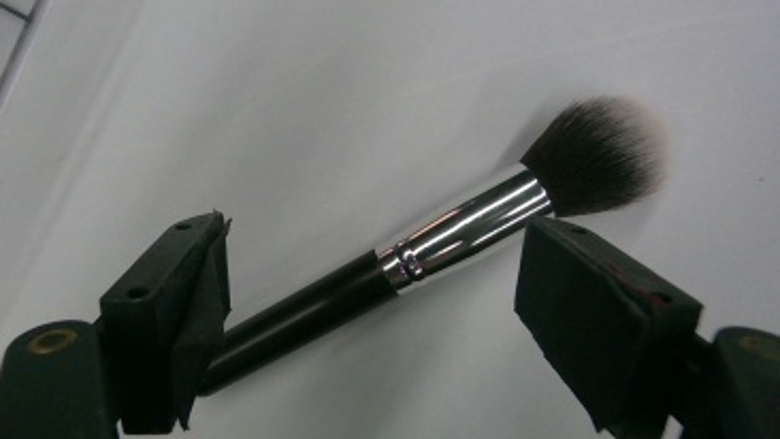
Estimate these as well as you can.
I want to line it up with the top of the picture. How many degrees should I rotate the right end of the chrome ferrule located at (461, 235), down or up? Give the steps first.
Ends: right (542, 188); left (386, 278)
Result: Turn it 30° down
